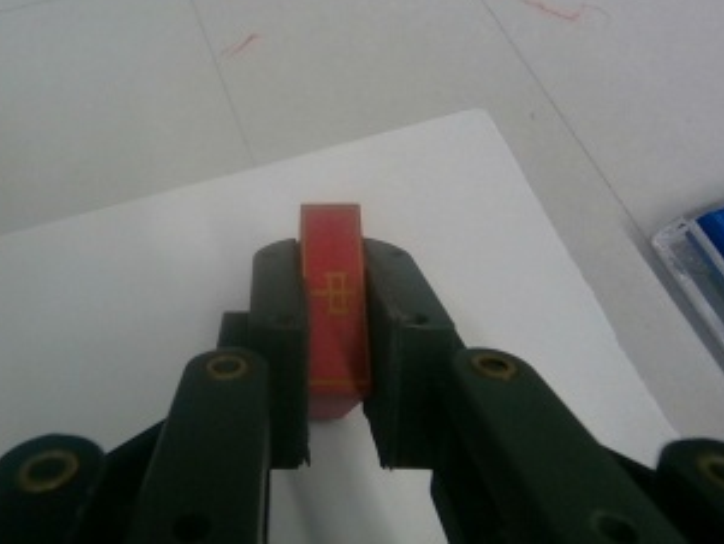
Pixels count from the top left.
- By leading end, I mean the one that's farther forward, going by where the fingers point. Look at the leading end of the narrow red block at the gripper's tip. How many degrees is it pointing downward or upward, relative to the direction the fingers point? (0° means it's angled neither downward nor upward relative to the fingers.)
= Upward by 44°.
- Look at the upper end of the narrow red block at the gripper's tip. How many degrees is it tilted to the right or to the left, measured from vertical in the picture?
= To the left by 4°.
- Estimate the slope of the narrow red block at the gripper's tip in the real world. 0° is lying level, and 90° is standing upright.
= 4°.
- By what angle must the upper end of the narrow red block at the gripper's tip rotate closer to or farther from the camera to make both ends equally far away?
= Turn it closer to the camera by 22°.
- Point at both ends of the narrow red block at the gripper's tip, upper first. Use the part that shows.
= (328, 204) and (343, 417)
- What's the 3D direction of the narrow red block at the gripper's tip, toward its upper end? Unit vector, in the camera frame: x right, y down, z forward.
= [-0.09, -0.90, 0.43]
